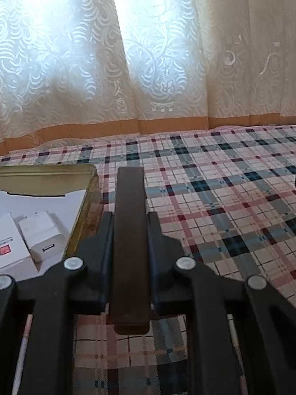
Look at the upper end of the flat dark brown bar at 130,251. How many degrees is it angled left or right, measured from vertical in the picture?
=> 1° right
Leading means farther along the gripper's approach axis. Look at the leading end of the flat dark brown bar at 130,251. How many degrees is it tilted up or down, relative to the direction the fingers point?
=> 21° up
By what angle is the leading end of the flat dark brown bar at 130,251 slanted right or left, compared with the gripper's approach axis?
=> 2° right
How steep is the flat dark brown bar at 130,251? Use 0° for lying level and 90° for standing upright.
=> 9°
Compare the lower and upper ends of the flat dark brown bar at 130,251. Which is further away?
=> the upper end
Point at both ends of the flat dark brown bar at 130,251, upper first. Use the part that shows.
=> 131,166 and 128,335
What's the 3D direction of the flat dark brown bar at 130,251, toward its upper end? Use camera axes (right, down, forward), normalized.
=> (-0.04, -0.71, 0.70)
